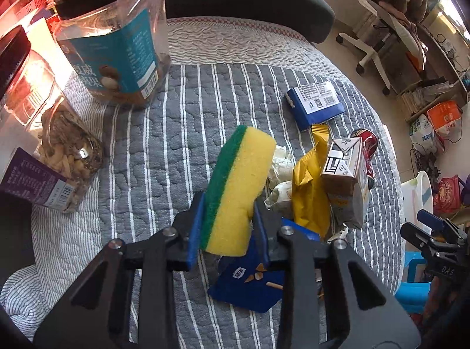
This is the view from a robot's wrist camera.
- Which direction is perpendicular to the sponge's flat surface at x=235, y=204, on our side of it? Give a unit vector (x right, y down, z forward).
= [0.31, -0.11, -0.94]
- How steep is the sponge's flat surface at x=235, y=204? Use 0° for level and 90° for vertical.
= 7°
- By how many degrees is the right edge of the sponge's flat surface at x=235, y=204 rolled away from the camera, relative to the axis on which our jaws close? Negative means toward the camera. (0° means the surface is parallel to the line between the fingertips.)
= 15
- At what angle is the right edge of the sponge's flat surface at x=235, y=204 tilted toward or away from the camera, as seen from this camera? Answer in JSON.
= {"direction": "away", "degrees": 18}
